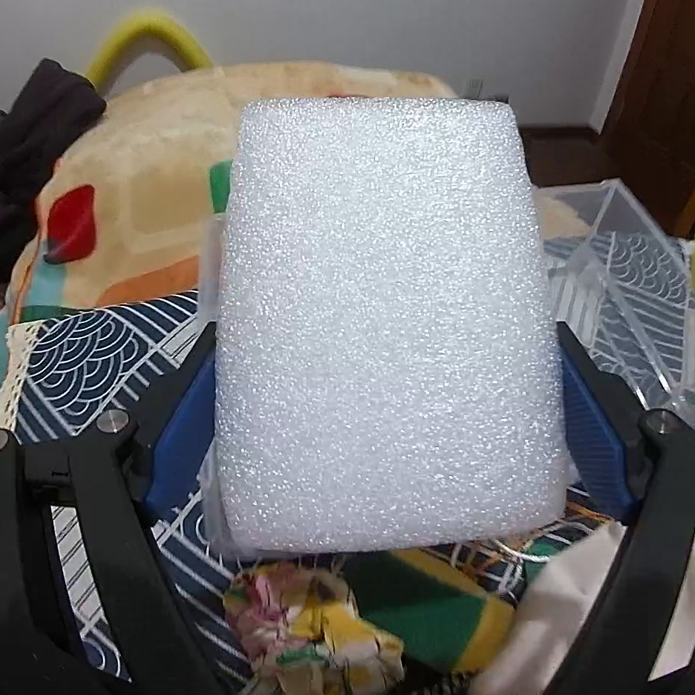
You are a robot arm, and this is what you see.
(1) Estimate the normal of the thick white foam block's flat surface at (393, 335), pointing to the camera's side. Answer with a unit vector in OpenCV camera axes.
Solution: x=-0.01, y=-0.16, z=-0.99
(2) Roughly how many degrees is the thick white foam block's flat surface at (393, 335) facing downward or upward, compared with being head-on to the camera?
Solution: up by 11 deg
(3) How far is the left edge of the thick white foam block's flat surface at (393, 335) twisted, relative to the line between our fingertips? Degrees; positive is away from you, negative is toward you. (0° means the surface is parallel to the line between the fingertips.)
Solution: -3
